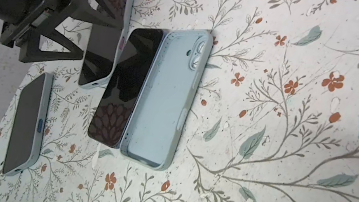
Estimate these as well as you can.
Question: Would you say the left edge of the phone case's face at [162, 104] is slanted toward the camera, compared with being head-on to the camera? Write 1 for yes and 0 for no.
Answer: 0

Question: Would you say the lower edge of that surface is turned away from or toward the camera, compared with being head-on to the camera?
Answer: toward

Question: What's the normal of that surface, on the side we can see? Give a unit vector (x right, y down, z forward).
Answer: [-0.64, -0.38, -0.67]

